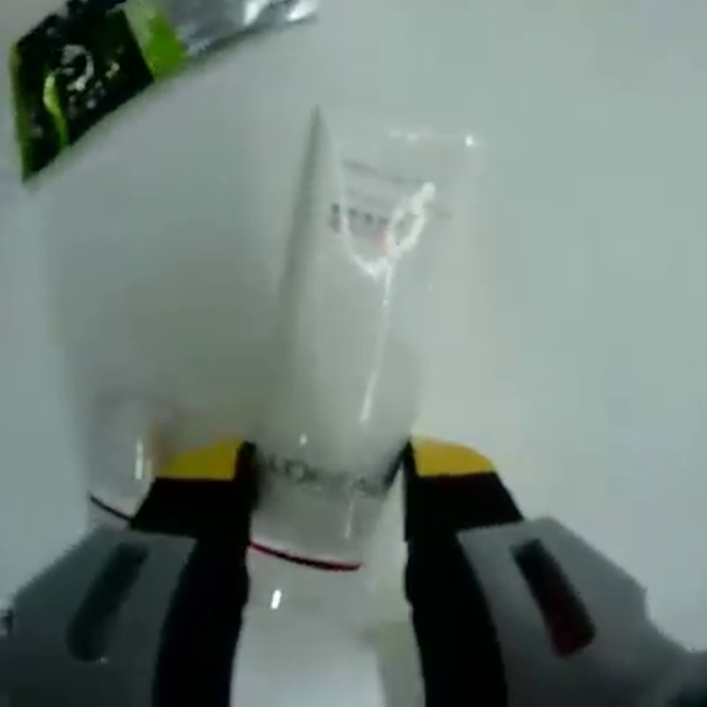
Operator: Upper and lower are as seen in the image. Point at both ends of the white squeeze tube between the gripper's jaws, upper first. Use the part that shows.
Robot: x=388, y=120 and x=307, y=564
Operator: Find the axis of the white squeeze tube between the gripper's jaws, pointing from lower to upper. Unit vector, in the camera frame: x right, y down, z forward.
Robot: (0.17, -0.98, 0.06)
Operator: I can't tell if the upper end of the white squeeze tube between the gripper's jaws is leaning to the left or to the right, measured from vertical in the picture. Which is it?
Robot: To the right.
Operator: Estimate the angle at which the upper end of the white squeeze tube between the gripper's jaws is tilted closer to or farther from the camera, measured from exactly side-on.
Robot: 7 degrees farther from the camera.
